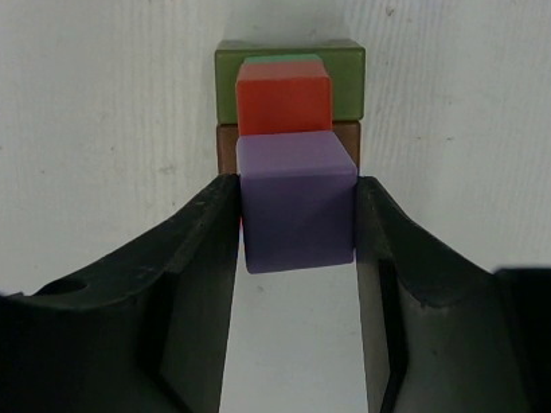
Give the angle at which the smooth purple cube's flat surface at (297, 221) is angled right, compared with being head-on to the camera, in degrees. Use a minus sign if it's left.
6

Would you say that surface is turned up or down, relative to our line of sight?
Down.

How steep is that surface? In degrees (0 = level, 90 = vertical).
3 degrees.

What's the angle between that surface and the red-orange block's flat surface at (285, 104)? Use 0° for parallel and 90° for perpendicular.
7 degrees.

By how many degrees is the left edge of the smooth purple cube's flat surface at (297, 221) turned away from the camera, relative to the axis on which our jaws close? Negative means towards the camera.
-7

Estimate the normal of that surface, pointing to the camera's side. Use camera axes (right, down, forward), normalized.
x=0.05, y=0.45, z=-0.89

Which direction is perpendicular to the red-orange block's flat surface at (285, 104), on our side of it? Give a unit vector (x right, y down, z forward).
x=-0.01, y=0.36, z=-0.93

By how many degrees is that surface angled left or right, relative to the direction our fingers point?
4 degrees right.

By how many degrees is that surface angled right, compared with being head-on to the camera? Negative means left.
0

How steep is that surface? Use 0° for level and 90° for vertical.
4 degrees.

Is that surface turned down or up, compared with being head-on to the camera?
Down.

